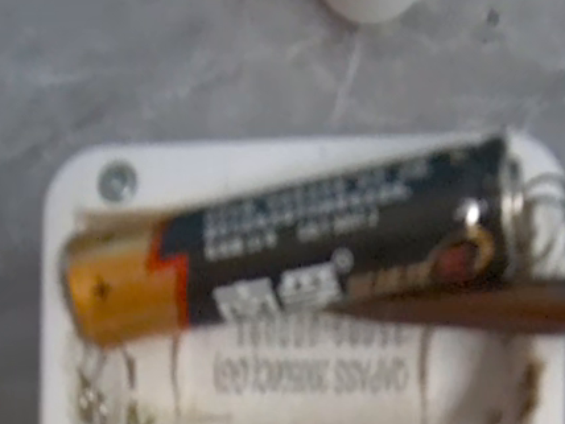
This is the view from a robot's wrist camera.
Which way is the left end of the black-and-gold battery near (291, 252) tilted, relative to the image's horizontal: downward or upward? down
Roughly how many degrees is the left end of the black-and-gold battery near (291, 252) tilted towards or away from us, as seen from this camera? 7° away
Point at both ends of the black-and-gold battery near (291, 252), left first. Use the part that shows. (68, 301) and (524, 202)
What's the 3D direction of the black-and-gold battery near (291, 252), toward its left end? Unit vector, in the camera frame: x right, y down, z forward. [-0.98, 0.18, 0.12]
